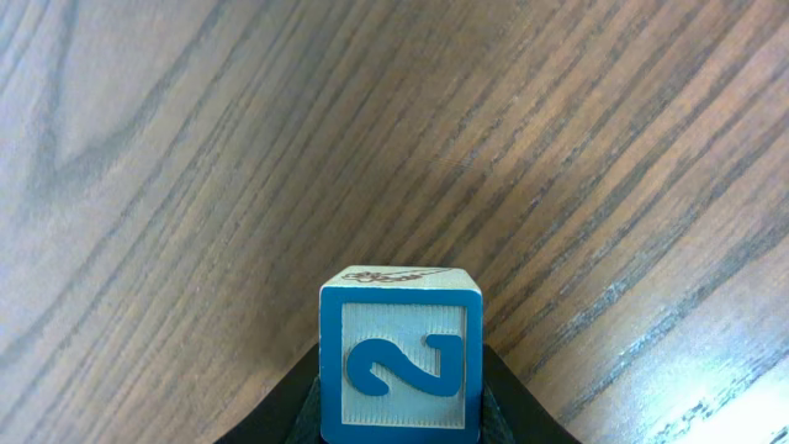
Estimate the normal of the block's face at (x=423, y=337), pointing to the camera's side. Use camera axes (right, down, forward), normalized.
(-0.06, 0.02, -1.00)
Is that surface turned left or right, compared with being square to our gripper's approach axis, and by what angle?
left by 4 degrees
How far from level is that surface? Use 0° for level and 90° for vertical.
16 degrees
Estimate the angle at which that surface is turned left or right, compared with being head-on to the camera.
0 degrees
